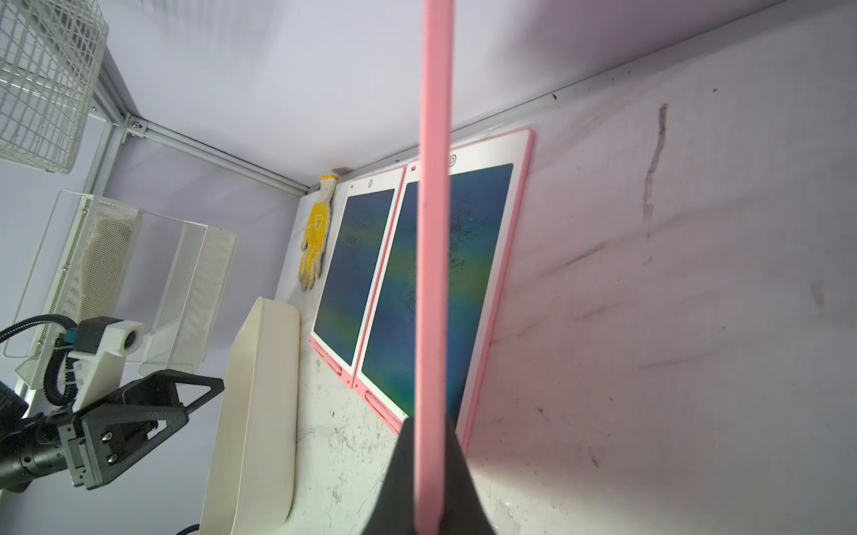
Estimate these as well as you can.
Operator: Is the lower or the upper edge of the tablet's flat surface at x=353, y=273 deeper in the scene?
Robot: upper
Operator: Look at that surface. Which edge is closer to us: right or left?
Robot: right
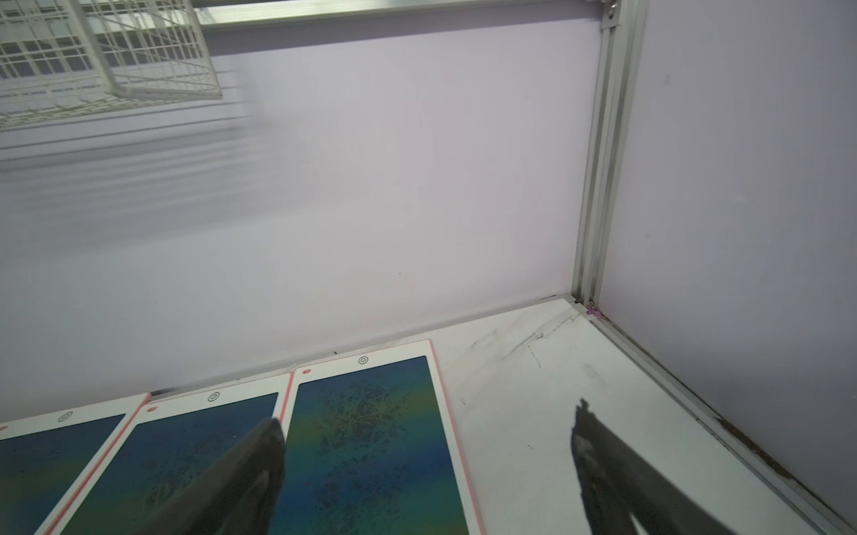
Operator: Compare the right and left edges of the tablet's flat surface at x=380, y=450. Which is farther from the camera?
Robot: left
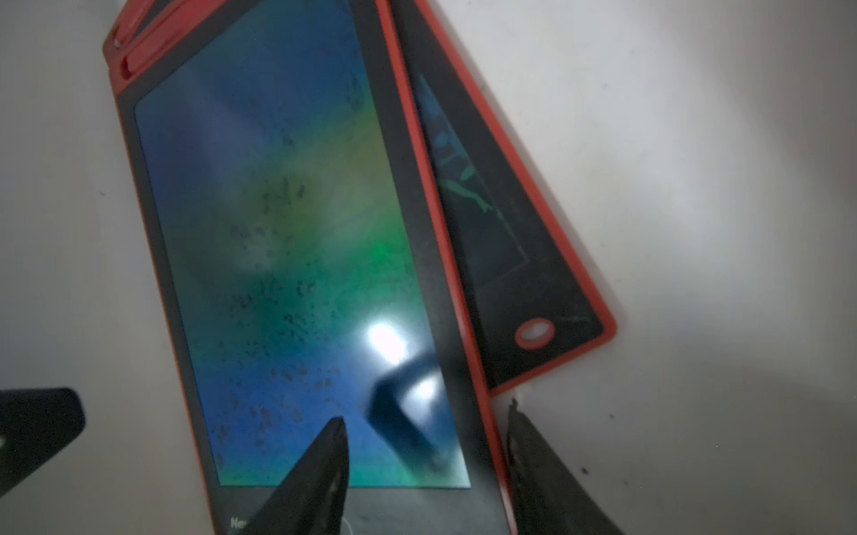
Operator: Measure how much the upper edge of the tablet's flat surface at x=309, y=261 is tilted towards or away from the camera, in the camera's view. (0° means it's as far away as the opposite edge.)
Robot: towards by 5°
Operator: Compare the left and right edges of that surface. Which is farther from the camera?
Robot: left
